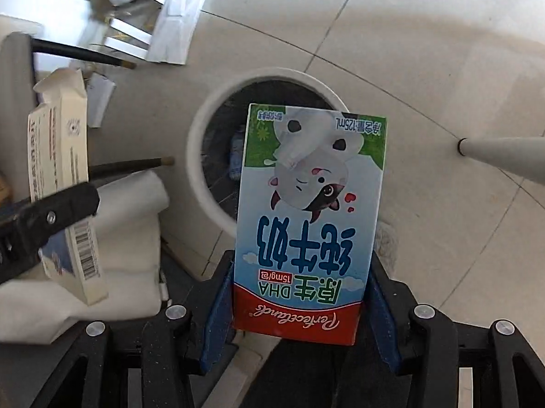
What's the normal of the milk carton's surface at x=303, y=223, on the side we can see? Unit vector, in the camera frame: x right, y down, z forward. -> x=-0.18, y=0.08, z=-0.98
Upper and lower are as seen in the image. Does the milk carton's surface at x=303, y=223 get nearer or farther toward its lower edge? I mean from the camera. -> Farther.
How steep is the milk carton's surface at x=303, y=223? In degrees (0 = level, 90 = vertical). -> 9°.
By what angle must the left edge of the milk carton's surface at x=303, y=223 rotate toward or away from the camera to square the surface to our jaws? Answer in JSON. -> {"turn": "toward", "degrees": 5}
